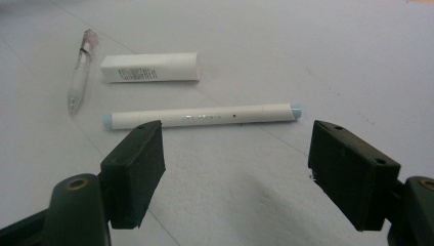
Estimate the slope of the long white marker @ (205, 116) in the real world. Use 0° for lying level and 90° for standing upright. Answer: 1°
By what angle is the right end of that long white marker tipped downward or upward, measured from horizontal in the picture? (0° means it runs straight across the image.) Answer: Up by 2°
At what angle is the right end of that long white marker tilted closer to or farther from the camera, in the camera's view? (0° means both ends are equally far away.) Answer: Closer by 5°
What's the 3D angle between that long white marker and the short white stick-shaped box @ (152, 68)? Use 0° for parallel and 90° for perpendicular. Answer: 5°
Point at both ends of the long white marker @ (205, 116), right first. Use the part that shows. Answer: (301, 112) and (105, 120)
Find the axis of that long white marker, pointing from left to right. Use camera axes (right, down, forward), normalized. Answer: x=1.00, y=-0.04, z=-0.02
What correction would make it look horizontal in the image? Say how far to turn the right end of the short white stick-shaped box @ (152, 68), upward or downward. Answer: Turn it down by 2°
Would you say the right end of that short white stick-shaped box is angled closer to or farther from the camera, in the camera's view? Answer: Closer
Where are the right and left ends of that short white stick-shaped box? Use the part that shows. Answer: (199, 66) and (101, 70)
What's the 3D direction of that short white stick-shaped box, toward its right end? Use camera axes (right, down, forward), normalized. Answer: x=0.99, y=-0.01, z=-0.11
